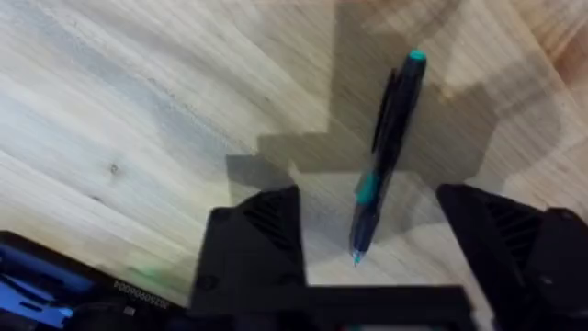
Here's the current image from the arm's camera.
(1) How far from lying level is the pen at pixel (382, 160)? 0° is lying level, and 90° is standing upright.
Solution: 1°
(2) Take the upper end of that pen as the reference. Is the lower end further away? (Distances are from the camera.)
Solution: yep
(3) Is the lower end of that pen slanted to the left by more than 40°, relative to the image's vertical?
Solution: nope
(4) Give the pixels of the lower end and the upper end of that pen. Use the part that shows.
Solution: (352, 264) and (413, 49)
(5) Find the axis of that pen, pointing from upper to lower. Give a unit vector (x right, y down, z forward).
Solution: x=-0.09, y=0.83, z=0.55
